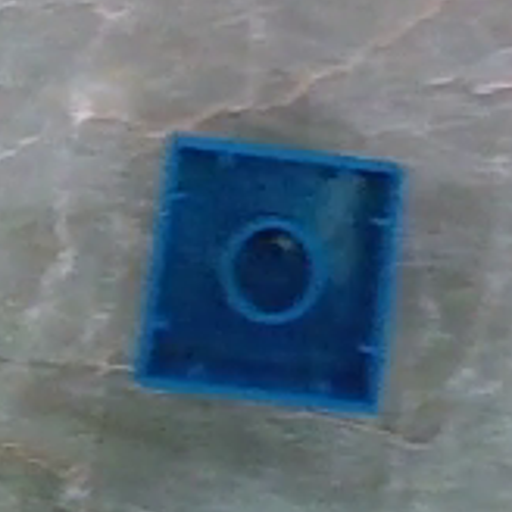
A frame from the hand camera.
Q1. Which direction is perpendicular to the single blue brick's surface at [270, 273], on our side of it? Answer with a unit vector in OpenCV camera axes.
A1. [0.04, 0.15, -0.99]

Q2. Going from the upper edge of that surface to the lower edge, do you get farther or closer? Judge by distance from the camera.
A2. farther

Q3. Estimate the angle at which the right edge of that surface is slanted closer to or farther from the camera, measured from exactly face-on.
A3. 3° farther

